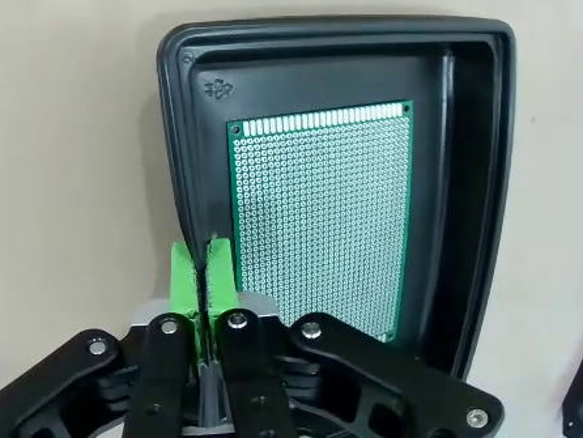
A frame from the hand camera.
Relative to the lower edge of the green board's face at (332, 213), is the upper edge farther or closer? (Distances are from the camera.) Closer
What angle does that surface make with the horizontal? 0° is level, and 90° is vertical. 5°
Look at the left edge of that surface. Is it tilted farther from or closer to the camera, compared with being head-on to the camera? Closer
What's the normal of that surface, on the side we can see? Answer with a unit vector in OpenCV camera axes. (0.34, 0.37, -0.86)
